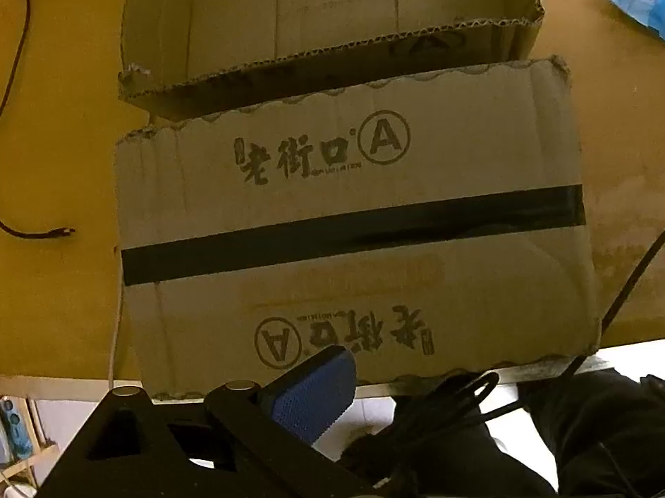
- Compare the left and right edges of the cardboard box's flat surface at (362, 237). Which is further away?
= the left edge
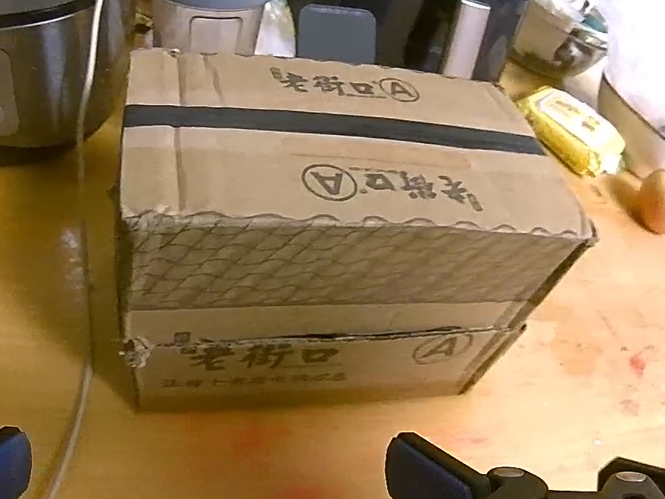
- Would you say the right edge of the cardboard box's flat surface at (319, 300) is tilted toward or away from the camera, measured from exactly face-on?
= away from the camera
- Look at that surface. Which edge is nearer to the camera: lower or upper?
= the upper edge
